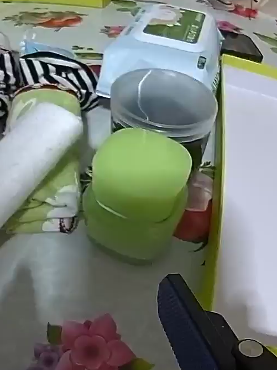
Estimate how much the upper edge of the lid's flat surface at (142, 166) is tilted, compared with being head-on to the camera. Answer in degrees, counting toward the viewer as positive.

-42

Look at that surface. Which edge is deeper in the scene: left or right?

Right.

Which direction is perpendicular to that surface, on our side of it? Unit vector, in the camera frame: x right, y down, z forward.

[0.11, -0.63, -0.77]

